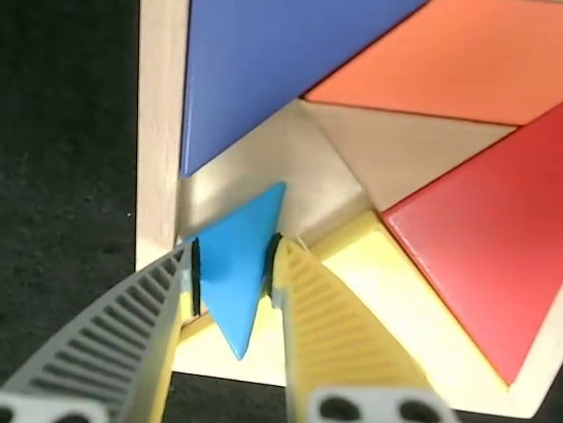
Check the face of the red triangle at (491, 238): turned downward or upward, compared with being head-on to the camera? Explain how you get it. Normal (right, down, forward): (0.03, 0.45, -0.89)
Result: Down
